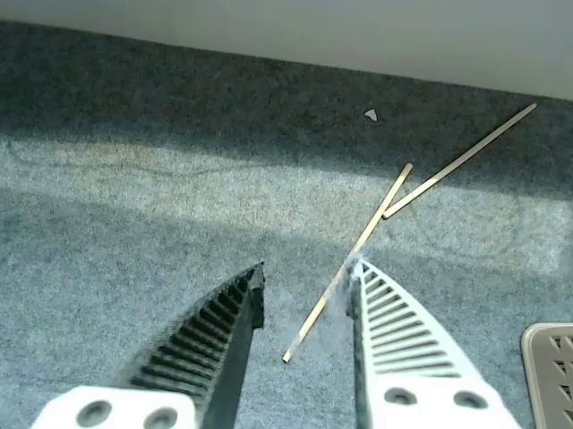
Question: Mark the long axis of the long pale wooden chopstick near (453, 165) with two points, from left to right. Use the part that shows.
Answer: (383, 217) and (536, 104)

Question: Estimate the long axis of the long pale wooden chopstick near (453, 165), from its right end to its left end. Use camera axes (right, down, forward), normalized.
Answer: (-0.80, 0.54, -0.26)

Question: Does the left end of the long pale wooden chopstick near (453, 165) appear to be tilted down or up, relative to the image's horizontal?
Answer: Down

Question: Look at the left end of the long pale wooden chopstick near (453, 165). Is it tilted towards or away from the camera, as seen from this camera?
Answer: Towards

